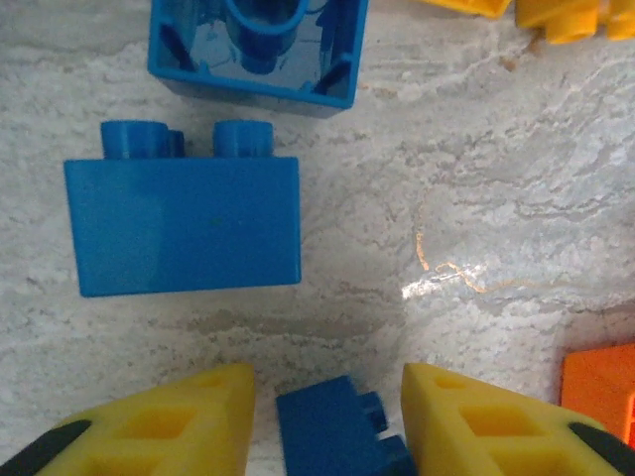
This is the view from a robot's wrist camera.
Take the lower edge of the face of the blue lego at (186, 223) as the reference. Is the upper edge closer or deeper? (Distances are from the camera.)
Closer.
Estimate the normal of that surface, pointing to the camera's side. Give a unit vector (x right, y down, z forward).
x=0.18, y=0.21, z=-0.96
